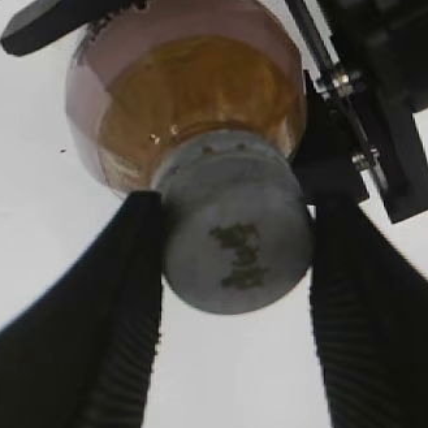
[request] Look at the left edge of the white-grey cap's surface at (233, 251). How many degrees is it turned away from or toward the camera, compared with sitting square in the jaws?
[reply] toward the camera by 6°
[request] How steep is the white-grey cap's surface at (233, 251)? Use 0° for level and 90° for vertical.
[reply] 14°
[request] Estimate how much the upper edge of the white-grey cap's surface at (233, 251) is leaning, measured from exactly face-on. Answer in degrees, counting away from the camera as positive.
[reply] -25
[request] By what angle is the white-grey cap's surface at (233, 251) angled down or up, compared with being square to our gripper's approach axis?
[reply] up by 12°
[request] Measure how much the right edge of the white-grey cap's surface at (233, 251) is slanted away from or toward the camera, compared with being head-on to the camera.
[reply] away from the camera by 7°
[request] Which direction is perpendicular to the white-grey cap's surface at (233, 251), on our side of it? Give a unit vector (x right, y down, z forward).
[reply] [0.08, 0.37, -0.93]
